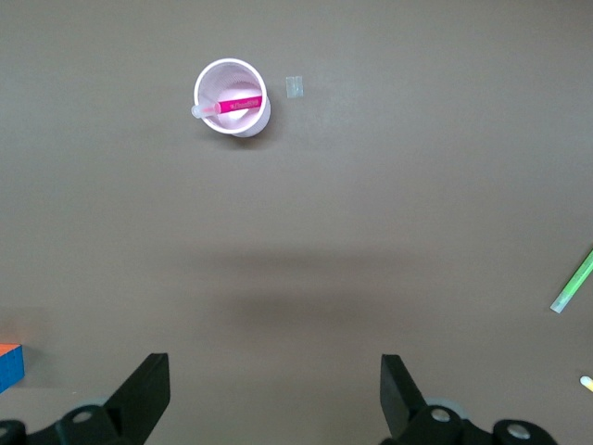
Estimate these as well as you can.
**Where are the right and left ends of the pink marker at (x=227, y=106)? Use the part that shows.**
(x=262, y=100) and (x=191, y=112)

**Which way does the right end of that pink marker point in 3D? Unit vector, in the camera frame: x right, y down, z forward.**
x=0.64, y=-0.35, z=0.69

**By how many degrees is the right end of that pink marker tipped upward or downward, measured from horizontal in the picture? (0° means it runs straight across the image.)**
upward by 10°

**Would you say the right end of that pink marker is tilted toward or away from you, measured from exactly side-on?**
away from me

